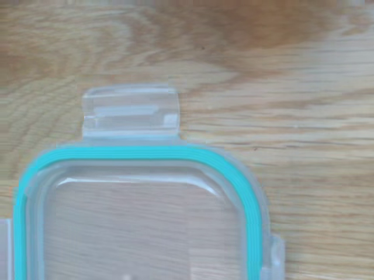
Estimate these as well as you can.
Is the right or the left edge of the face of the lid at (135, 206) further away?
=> left
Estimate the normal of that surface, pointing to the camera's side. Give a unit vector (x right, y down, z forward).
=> [-0.27, 0.00, -0.96]
